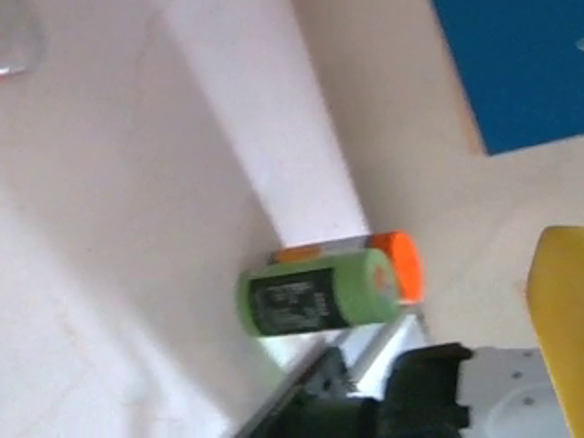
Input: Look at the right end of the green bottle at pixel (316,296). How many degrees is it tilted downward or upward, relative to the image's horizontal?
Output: up by 11 degrees
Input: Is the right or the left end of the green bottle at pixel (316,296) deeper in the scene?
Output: left
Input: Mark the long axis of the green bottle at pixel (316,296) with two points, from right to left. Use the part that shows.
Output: (395,280) and (238,311)
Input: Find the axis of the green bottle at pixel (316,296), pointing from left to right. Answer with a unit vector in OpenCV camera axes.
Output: (0.86, -0.23, -0.45)
